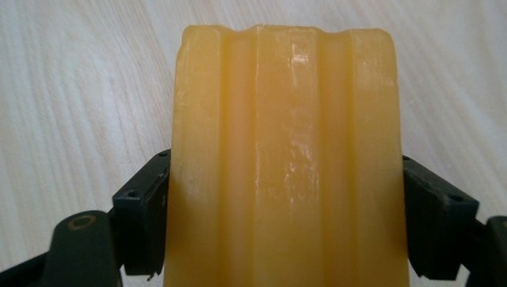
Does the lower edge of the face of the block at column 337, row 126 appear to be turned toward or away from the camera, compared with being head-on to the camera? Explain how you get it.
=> Normal (right, down, forward): [0.01, -0.14, -0.99]
Result: toward
